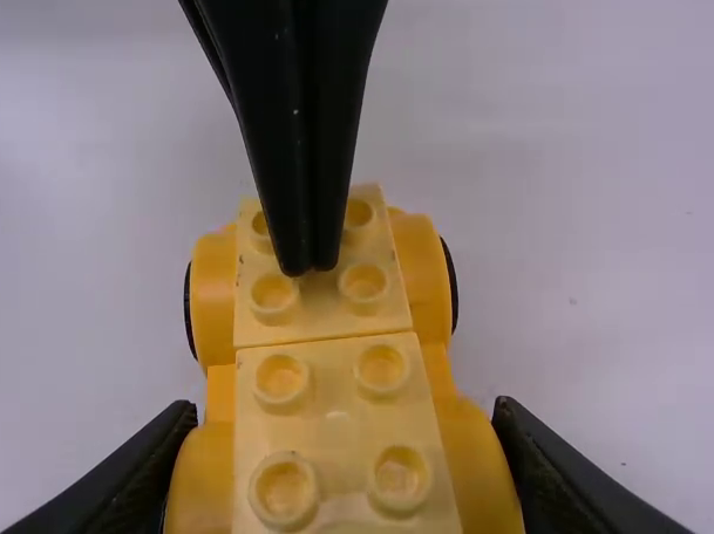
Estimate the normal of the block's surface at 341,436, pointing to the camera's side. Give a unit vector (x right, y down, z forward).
[-0.04, -0.57, -0.82]
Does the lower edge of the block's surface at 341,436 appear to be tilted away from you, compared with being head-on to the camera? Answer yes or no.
No
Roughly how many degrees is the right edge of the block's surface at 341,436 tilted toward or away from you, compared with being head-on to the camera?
4 degrees toward me
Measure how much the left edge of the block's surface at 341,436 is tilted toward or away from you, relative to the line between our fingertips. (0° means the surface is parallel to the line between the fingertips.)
3 degrees away from me
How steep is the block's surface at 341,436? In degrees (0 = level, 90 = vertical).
3 degrees
